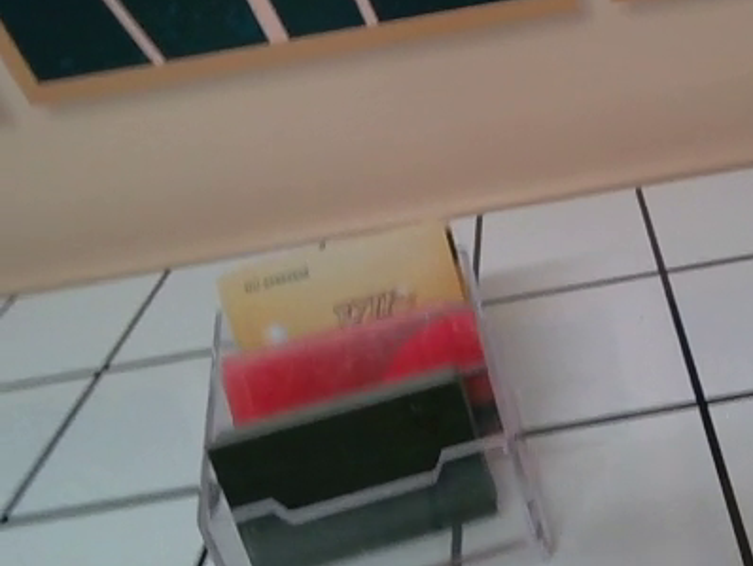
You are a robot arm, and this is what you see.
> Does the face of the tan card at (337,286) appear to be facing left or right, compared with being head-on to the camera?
left
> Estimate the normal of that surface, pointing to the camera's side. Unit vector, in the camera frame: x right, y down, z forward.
(-0.17, 0.04, -0.98)
